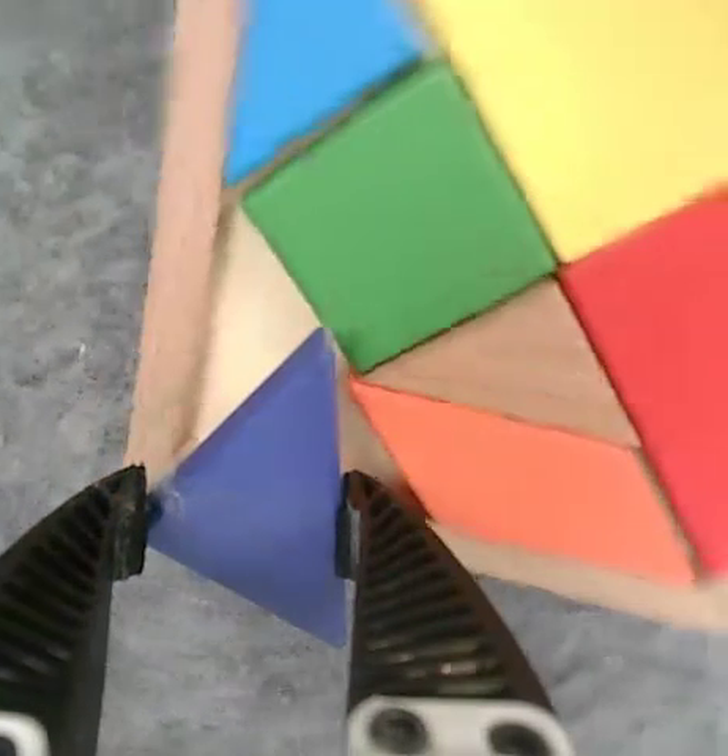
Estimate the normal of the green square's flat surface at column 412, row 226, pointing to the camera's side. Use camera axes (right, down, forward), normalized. x=0.07, y=0.49, z=-0.87
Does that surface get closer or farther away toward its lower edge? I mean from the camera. Farther away.
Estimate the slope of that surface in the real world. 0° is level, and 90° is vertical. 2°.
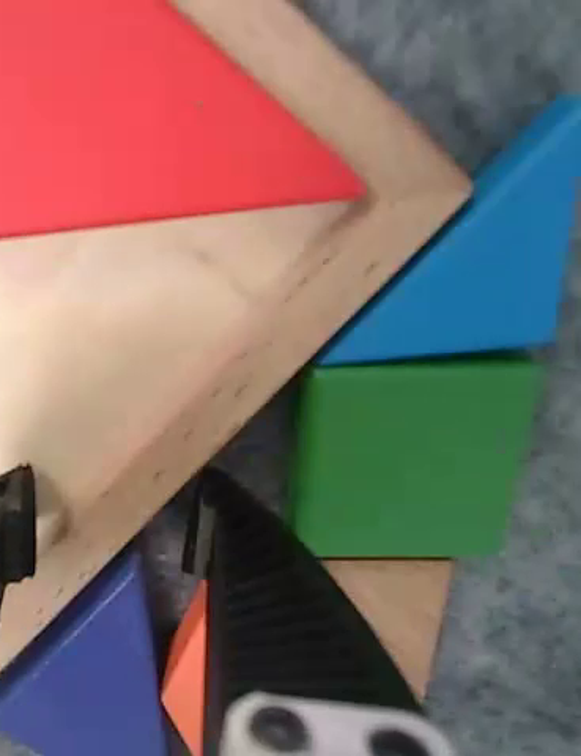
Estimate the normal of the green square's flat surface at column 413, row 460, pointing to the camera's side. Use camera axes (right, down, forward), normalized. x=0.21, y=0.38, z=-0.90
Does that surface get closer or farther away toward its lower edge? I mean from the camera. Farther away.
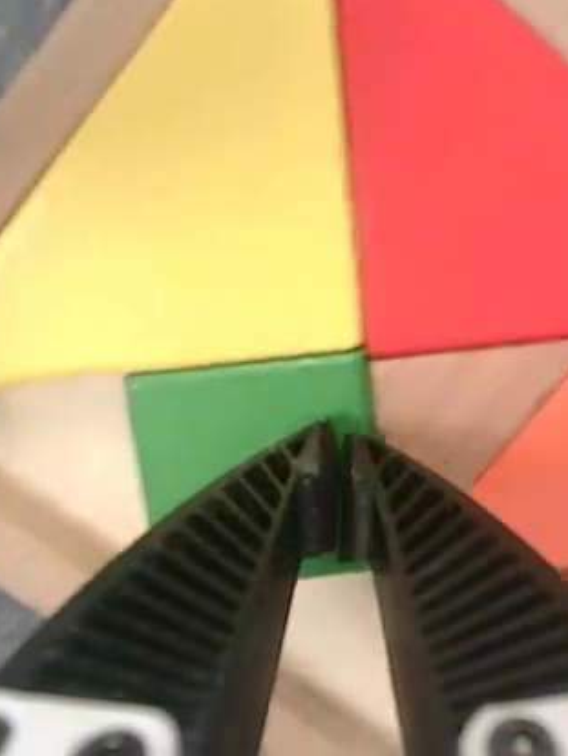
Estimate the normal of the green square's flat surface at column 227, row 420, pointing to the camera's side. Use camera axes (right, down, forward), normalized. x=-0.10, y=0.34, z=-0.93
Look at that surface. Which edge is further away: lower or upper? The lower edge.
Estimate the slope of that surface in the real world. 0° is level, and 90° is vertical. 4°.
